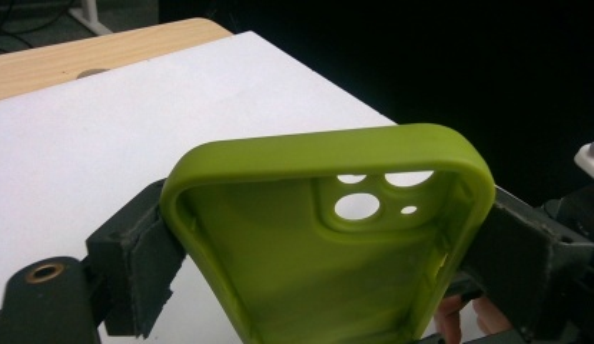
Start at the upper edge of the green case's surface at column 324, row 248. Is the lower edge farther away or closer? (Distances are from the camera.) Farther away.
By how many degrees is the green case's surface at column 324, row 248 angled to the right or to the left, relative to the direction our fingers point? 1 degree to the right.
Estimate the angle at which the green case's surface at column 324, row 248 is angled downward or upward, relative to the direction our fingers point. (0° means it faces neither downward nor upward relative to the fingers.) 21 degrees downward.
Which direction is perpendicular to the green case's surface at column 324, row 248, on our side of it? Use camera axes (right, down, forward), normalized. (0.03, 0.62, -0.79)
